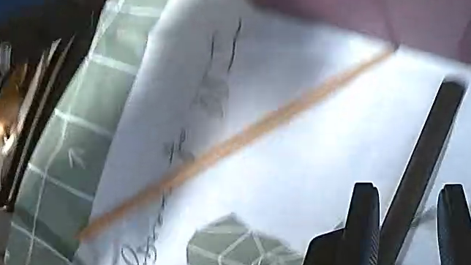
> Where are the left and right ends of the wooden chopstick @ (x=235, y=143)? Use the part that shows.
(x=78, y=238) and (x=397, y=49)
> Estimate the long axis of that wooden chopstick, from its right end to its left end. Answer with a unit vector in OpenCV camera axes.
[-0.81, 0.47, 0.35]
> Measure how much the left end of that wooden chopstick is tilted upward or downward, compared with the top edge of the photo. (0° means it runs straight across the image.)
31 deg down
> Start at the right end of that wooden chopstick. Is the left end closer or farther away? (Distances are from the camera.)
farther away
